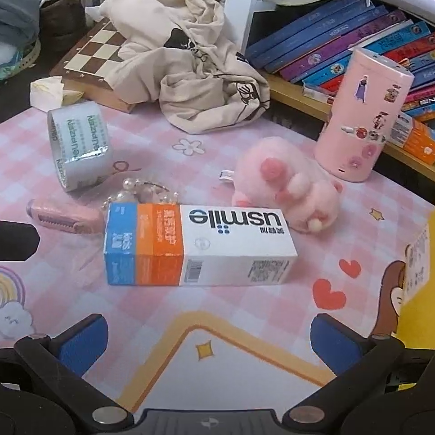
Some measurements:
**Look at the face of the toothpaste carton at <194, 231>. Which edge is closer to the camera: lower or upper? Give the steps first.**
Normal (right, down, forward): [0.19, -0.69, -0.70]
Result: Lower

